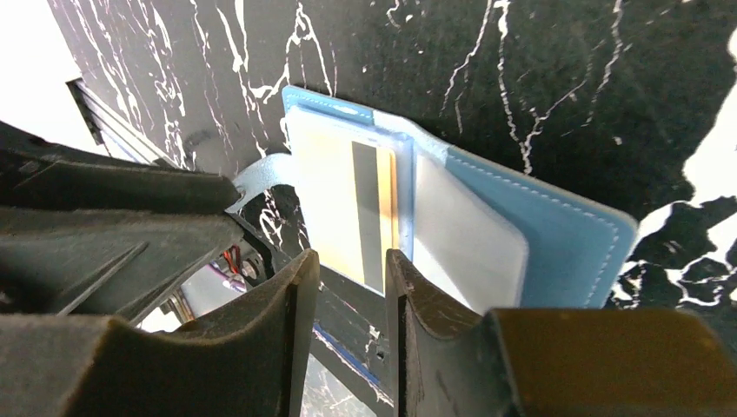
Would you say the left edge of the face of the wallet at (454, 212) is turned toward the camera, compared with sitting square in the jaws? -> No.
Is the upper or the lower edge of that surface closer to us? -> Upper.
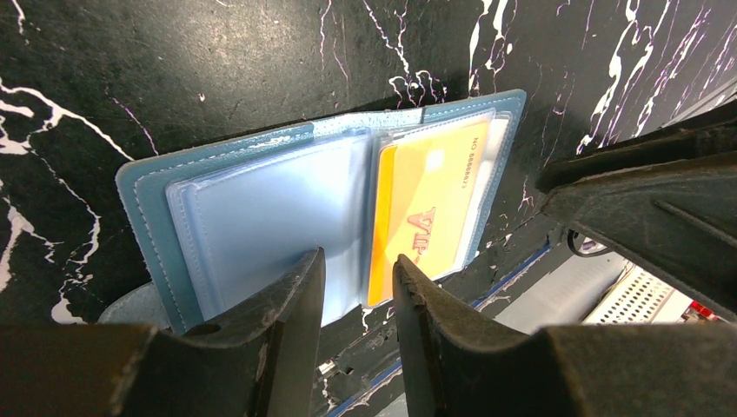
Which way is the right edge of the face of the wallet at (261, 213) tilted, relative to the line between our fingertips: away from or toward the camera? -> Away.
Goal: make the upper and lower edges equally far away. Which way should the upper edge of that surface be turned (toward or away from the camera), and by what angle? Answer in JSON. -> {"turn": "away", "degrees": 31}
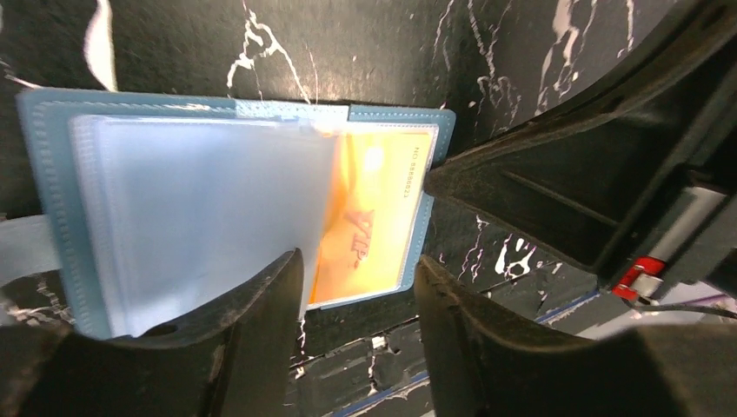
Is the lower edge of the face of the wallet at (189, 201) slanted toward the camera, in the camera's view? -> No.
